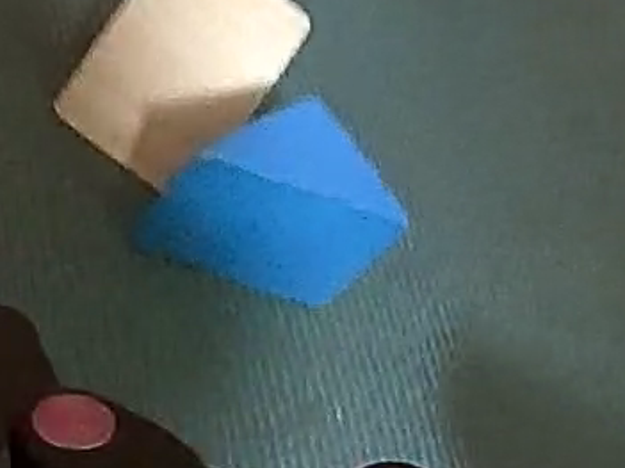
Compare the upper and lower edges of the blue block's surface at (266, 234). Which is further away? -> the lower edge
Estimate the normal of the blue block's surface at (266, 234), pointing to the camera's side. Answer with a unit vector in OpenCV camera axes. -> x=-0.04, y=0.81, z=-0.59
